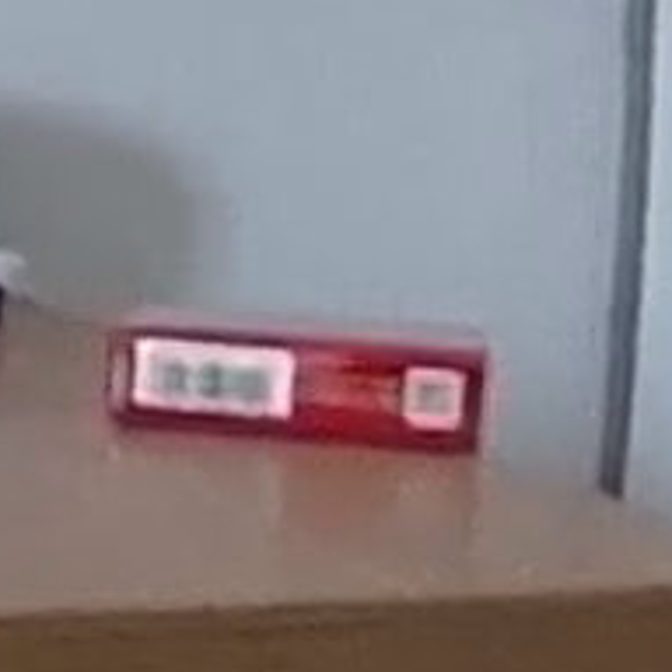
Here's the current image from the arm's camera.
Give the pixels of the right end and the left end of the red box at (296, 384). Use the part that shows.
(488, 400) and (103, 367)
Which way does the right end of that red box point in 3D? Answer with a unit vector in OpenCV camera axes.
[1.00, 0.08, -0.01]
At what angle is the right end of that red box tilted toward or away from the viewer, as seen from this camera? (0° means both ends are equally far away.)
Toward by 2 degrees
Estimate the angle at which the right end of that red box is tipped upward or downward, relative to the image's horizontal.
Down by 5 degrees
